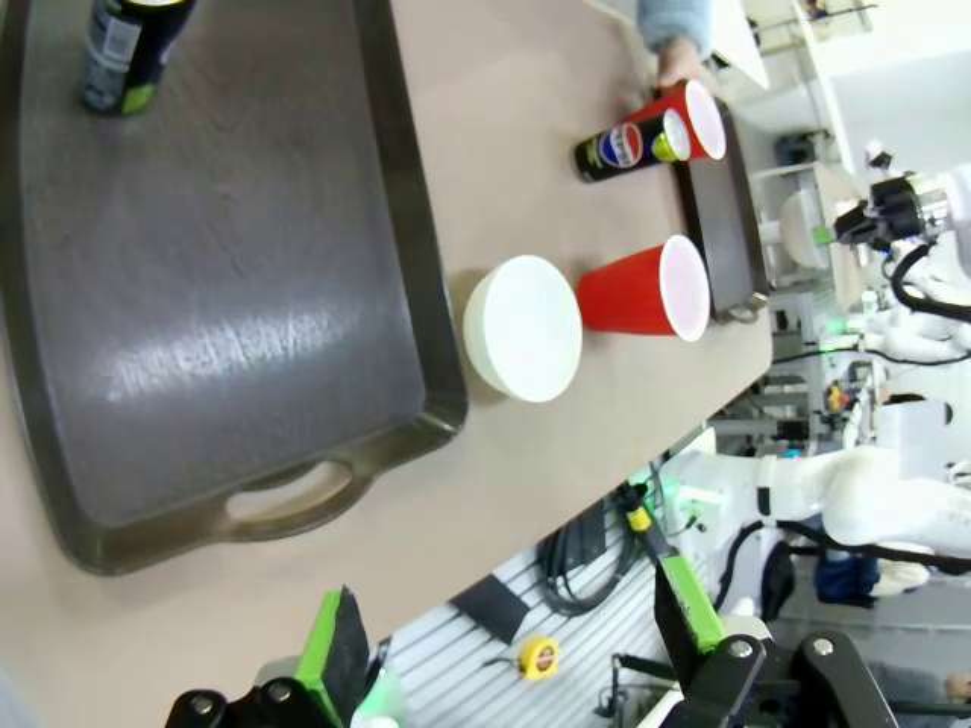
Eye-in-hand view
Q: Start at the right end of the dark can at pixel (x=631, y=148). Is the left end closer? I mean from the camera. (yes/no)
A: no
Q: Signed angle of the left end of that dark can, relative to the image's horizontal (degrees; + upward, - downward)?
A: -15
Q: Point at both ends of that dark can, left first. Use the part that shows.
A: (x=574, y=164) and (x=688, y=133)
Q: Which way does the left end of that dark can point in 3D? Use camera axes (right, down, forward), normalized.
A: (-0.71, 0.03, 0.70)
